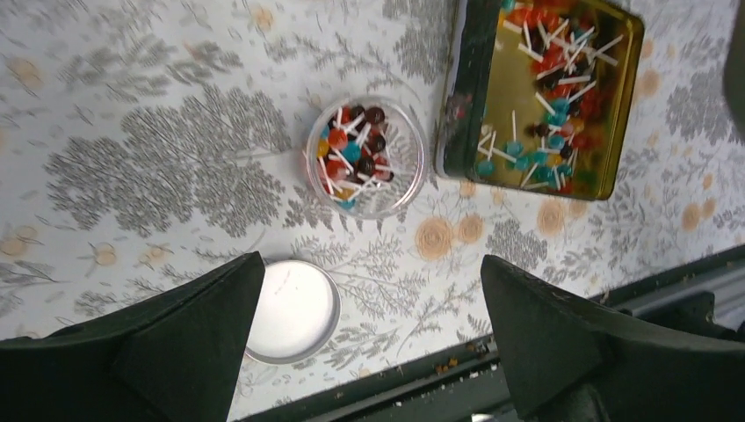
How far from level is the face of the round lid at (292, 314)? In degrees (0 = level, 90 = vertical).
1 degree

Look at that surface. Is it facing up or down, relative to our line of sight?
down

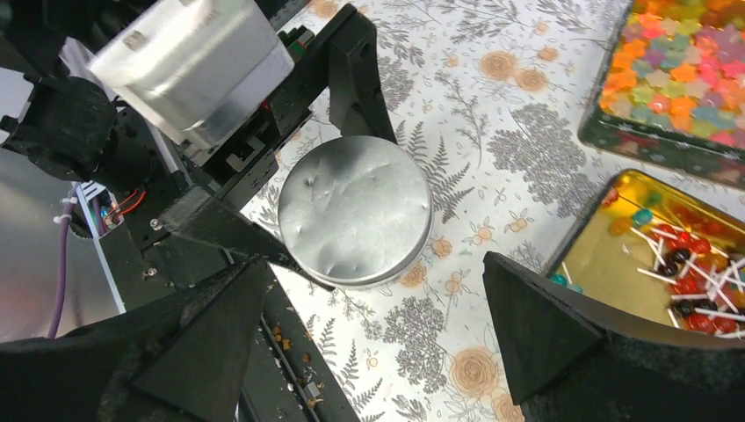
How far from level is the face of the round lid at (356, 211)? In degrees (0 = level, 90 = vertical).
3 degrees

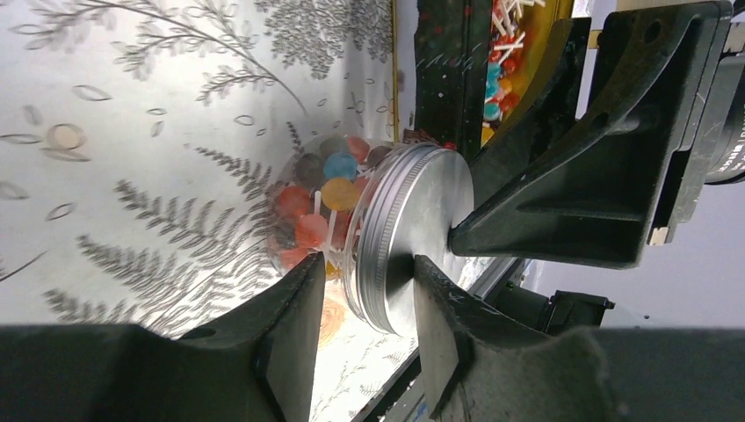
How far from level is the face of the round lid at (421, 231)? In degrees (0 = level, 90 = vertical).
2 degrees

